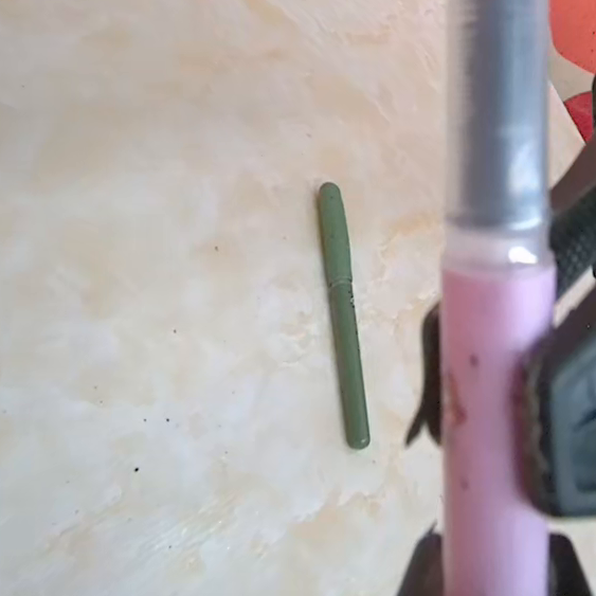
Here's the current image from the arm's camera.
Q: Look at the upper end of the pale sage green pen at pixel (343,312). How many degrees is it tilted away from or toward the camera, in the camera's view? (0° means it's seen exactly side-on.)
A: away from the camera by 22 degrees
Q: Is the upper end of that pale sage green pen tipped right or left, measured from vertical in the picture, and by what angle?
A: left by 6 degrees
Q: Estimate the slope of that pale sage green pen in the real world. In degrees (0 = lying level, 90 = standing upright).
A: 2 degrees
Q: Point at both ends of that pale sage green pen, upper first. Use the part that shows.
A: (328,182) and (358,450)
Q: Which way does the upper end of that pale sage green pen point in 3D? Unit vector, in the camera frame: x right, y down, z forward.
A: x=-0.10, y=-0.92, z=0.38
